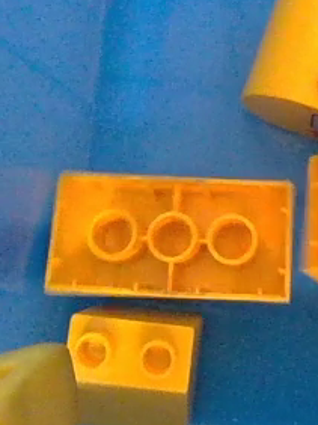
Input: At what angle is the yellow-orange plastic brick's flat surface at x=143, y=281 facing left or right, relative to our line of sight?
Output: Left by 11 deg
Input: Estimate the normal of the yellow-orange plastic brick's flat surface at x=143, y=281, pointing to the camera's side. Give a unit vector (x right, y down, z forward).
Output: (-0.17, -0.12, -0.98)
